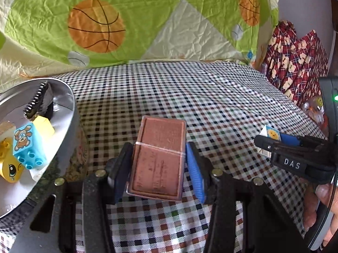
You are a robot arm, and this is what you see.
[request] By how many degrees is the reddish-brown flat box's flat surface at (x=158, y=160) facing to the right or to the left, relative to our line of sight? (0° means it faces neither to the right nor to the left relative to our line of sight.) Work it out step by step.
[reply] Normal (right, down, forward): [0.12, -0.52, -0.84]
Result: To the right by 4 deg
